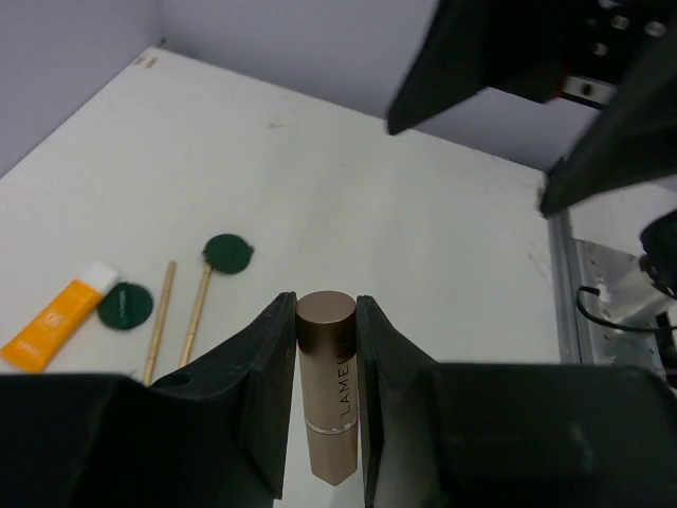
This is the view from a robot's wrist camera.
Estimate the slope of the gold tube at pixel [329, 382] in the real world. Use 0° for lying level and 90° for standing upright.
60 degrees
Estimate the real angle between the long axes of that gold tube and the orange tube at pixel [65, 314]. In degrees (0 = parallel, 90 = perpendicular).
66 degrees
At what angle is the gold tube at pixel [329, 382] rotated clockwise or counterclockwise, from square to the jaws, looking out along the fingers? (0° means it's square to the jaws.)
1 degree counterclockwise
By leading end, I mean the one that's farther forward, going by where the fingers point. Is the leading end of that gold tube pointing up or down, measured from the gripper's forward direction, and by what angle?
66 degrees up
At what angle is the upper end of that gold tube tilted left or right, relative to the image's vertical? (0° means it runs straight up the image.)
3 degrees left
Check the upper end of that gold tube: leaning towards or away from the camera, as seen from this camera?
towards
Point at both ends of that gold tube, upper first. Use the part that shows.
[324, 291] and [334, 485]
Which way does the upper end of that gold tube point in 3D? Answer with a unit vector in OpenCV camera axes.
x=-0.03, y=-0.90, z=-0.43
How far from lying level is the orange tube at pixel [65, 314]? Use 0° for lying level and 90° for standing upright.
6 degrees
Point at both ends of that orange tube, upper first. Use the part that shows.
[110, 268] and [13, 365]
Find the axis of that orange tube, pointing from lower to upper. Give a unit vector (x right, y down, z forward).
x=0.46, y=-0.72, z=0.52
